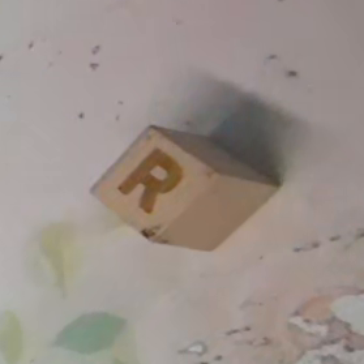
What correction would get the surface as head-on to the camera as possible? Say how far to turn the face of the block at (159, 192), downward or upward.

turn it down by 6°

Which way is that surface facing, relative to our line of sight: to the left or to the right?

left

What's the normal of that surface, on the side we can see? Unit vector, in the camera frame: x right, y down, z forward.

[-0.49, -0.09, -0.87]

